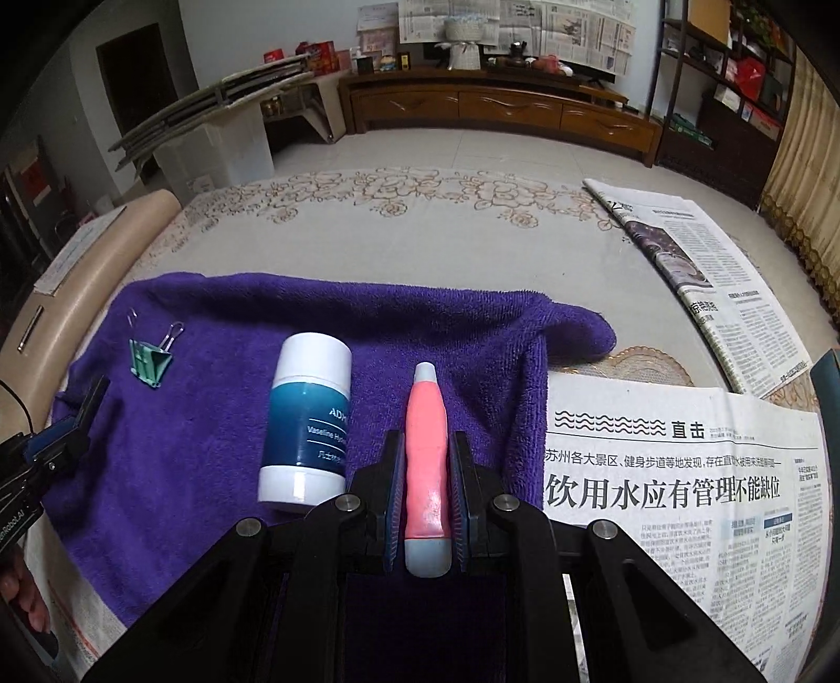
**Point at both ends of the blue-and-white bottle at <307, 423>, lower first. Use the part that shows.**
<301, 513> and <318, 333>

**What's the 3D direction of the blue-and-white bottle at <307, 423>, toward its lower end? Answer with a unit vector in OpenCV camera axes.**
(0.05, 0.81, -0.59)

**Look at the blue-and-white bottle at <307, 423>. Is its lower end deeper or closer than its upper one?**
closer

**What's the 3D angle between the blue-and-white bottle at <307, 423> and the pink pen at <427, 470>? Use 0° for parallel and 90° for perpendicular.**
3°

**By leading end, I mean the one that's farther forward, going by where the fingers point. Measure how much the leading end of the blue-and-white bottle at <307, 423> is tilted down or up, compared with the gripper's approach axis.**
up by 42°

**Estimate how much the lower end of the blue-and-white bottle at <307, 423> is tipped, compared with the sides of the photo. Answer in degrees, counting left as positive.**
6

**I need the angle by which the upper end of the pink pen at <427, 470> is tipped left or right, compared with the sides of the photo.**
left by 1°

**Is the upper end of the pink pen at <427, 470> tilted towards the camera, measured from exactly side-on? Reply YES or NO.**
NO

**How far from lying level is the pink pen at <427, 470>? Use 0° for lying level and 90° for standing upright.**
0°

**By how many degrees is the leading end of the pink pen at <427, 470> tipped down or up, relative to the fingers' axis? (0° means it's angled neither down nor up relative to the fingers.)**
up by 40°

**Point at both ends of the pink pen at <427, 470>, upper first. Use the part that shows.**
<425, 362> and <429, 577>

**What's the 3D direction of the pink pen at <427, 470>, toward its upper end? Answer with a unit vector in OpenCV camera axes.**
(-0.01, -0.79, 0.61)

